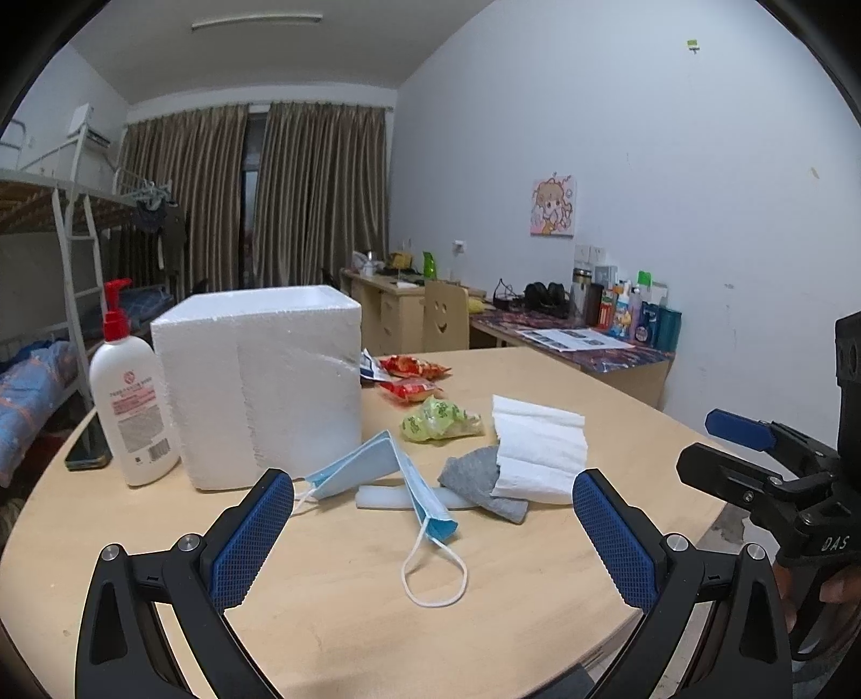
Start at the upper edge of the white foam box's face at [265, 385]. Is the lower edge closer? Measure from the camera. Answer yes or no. no
